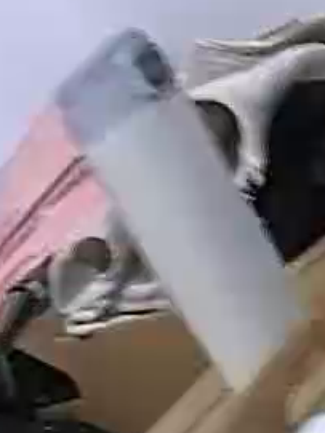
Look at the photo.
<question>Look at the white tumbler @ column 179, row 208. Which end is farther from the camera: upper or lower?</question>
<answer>Lower</answer>
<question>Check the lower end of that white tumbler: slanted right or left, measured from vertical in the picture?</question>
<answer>Right</answer>
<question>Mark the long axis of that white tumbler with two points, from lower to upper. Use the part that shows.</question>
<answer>column 273, row 369 and column 93, row 48</answer>
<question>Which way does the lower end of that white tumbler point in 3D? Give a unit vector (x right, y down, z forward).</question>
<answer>x=0.52, y=0.83, z=0.17</answer>
